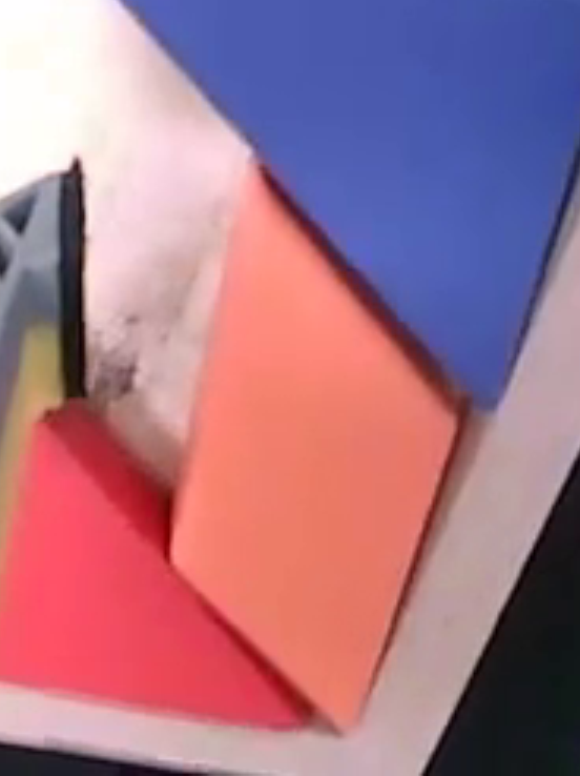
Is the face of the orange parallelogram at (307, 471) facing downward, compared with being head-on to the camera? Yes
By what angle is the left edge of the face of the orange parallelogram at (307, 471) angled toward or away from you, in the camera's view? Toward by 6 degrees
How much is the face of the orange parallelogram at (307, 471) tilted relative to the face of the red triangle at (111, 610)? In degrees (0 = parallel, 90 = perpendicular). 3 degrees
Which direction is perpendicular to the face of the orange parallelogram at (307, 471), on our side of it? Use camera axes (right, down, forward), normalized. [0.07, 0.61, -0.79]
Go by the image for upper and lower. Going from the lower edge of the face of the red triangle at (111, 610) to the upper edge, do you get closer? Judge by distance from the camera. Yes
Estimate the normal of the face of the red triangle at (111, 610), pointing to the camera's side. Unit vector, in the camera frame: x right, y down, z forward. [0.03, 0.64, -0.77]
